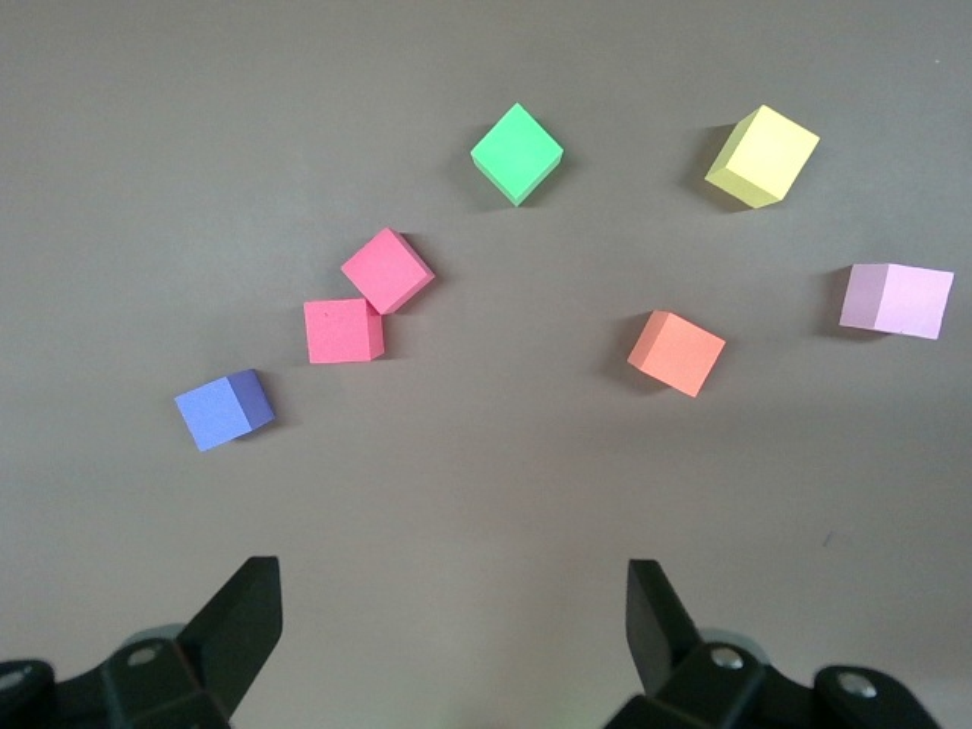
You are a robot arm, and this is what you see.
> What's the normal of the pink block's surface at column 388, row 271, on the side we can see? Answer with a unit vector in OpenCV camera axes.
x=-0.05, y=0.13, z=-0.99
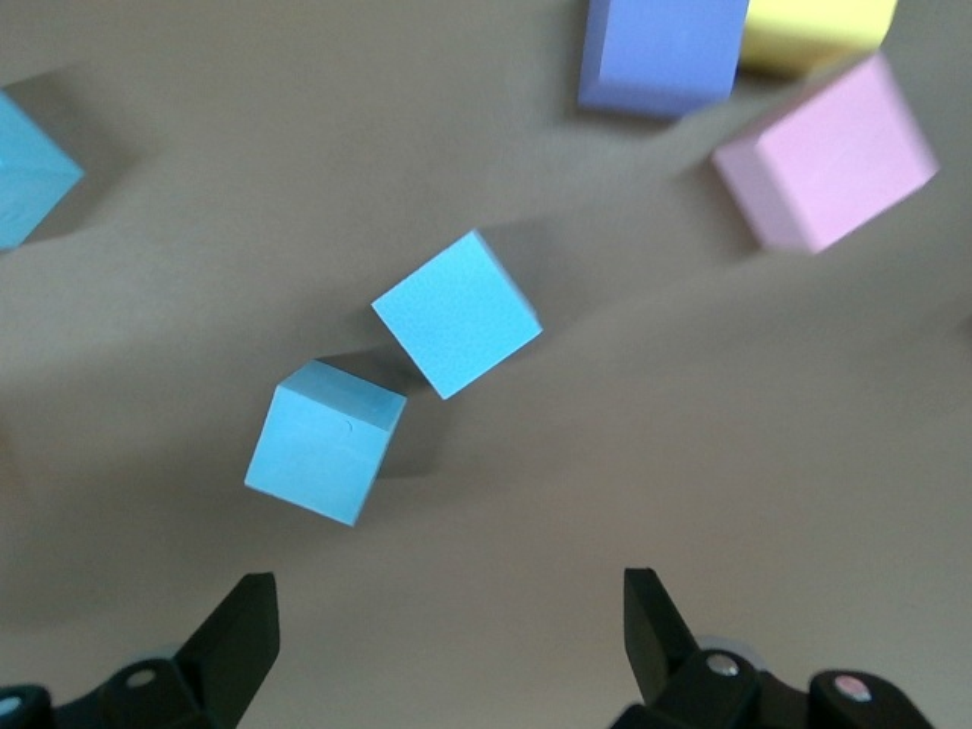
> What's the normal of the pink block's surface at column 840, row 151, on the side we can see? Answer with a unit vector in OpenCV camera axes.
x=-0.03, y=0.25, z=-0.97
